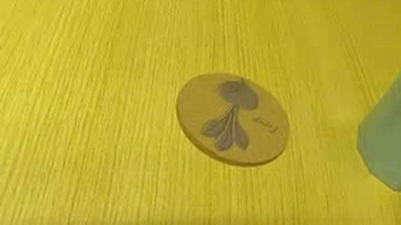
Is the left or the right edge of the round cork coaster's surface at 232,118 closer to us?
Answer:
Left
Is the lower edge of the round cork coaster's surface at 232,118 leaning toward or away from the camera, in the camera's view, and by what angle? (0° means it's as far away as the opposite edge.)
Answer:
Toward by 42 degrees
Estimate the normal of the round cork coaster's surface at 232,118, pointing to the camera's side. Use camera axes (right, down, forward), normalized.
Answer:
(0.29, -0.64, -0.71)
